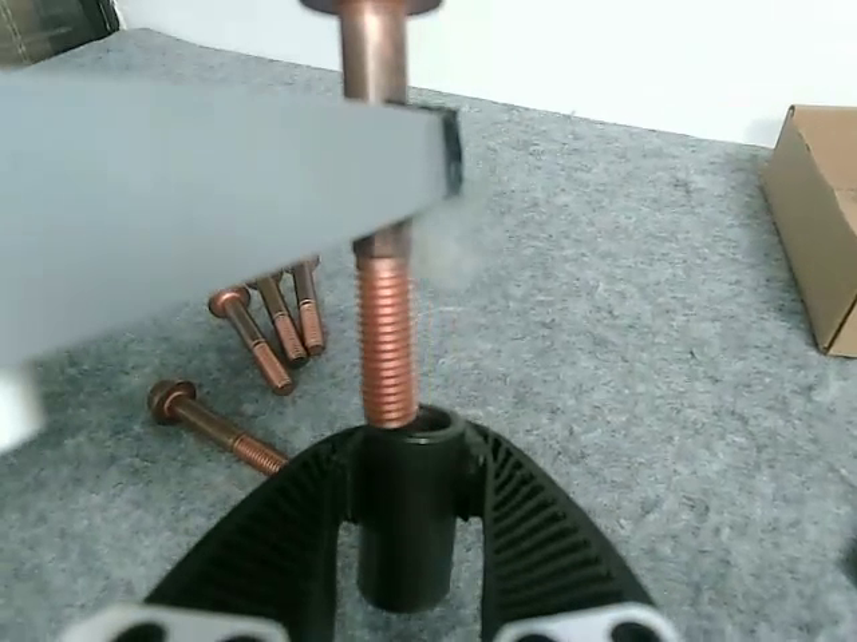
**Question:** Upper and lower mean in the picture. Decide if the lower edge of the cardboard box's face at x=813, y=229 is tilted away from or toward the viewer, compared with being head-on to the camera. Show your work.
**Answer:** Normal (right, down, forward): (-0.98, -0.10, 0.18)
Result: toward

